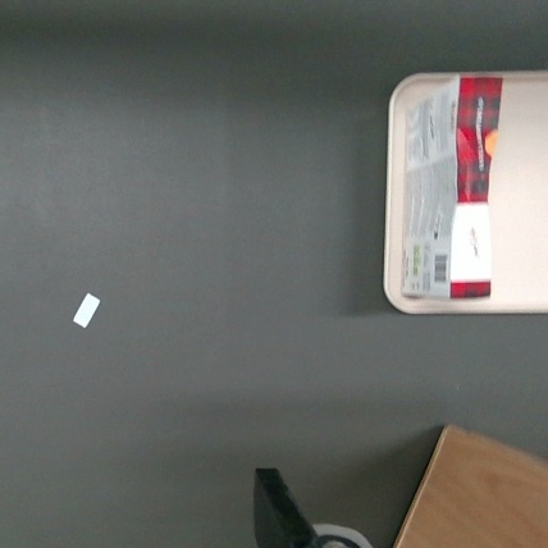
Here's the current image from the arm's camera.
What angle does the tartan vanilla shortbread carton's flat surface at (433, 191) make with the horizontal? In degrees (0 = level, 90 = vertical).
86 degrees
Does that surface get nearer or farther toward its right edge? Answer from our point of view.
nearer
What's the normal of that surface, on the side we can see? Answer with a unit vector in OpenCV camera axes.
[-0.98, 0.01, -0.18]
